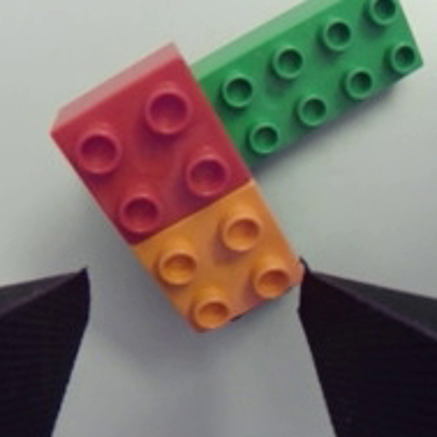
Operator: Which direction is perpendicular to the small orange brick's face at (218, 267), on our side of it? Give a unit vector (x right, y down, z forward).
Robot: x=0.18, y=0.38, z=-0.91
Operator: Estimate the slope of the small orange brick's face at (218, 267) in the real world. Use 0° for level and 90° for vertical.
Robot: 27 deg
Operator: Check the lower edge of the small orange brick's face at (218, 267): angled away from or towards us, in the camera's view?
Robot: away from us
